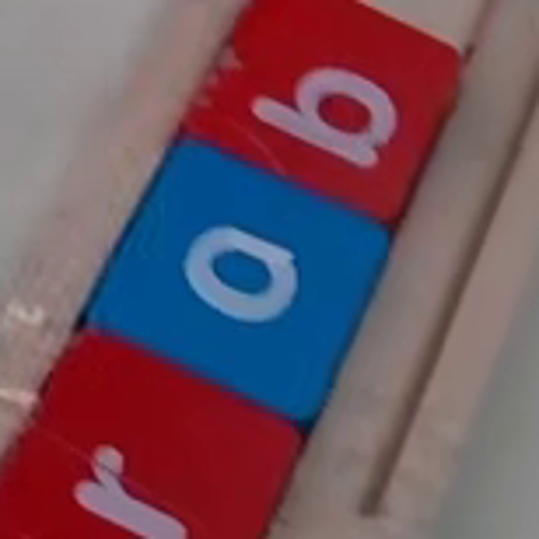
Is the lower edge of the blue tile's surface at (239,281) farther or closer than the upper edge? Closer
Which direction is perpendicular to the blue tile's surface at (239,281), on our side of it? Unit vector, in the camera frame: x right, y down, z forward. (0.22, -0.45, -0.87)
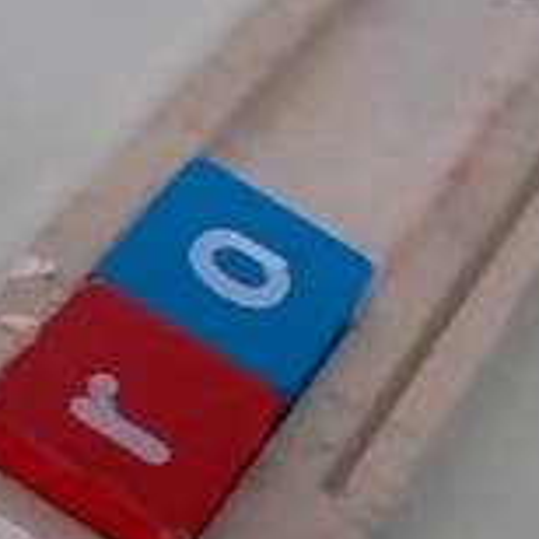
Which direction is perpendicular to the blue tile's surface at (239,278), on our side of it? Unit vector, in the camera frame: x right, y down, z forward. (0.35, -0.69, -0.63)
